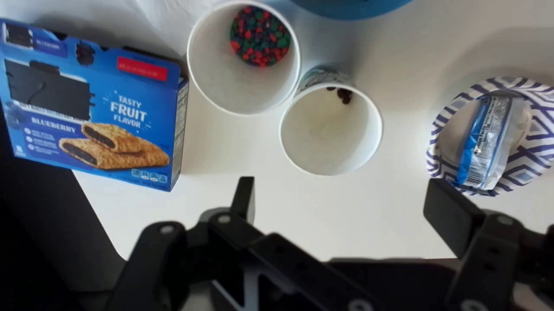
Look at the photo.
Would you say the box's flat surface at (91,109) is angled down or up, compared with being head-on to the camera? down
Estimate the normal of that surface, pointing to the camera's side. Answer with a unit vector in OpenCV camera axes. x=-0.06, y=0.51, z=-0.86
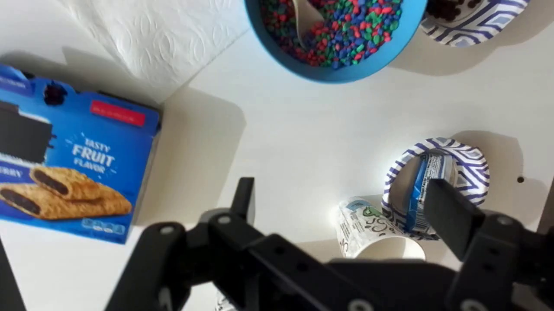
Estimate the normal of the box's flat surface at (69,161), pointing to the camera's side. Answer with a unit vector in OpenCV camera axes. x=0.14, y=0.33, z=-0.93
